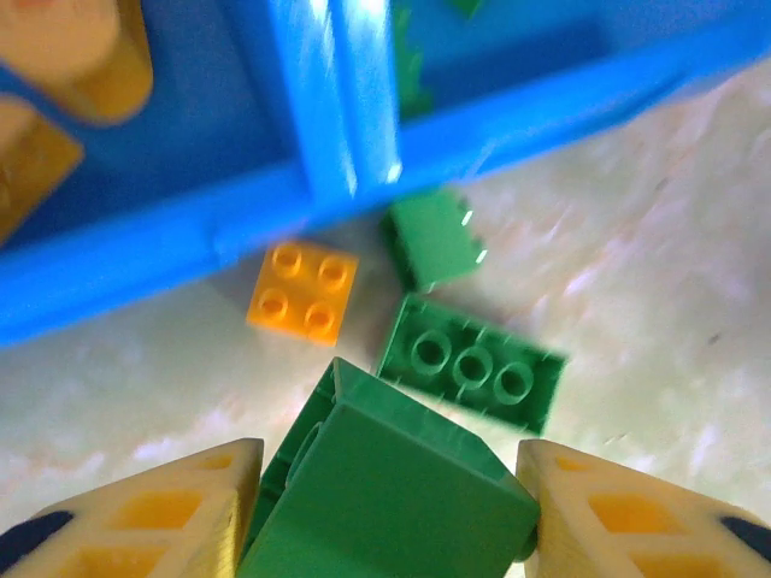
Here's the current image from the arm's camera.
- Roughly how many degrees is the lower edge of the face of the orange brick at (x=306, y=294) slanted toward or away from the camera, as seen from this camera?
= 3 deg toward
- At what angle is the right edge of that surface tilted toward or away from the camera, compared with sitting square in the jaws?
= 11 deg away
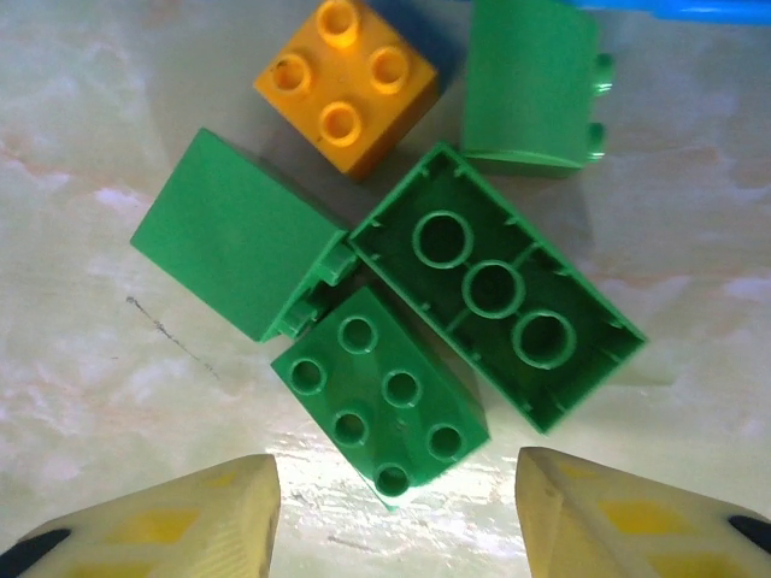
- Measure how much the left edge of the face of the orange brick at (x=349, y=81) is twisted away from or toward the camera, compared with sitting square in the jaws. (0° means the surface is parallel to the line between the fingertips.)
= 5 deg away
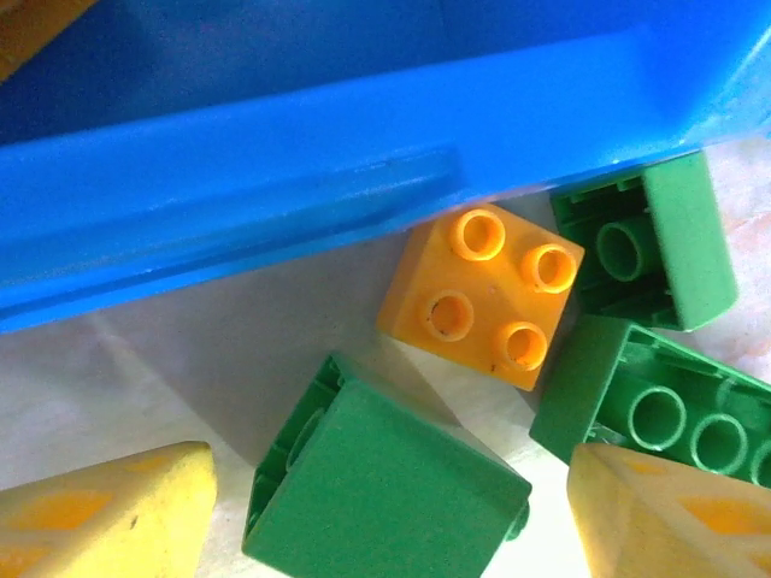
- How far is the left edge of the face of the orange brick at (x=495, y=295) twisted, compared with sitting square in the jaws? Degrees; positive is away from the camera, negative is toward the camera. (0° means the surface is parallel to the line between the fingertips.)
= -12
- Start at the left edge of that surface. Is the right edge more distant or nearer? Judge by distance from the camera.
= more distant
